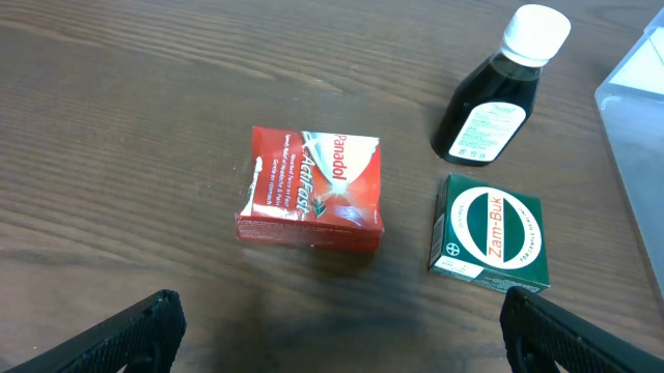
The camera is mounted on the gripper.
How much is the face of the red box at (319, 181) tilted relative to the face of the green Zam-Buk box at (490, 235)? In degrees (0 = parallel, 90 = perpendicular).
6°
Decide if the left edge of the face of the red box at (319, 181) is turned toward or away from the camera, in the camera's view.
Toward the camera
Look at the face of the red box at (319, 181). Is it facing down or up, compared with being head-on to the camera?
Up
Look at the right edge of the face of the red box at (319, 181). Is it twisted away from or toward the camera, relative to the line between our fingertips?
Away from the camera
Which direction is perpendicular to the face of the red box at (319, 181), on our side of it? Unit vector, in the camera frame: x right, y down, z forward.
(0.17, -0.50, -0.85)
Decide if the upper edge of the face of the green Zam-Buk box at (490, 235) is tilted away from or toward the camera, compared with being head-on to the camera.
Away from the camera
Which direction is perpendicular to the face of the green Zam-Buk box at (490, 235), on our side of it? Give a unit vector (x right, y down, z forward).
(0.07, -0.54, -0.84)
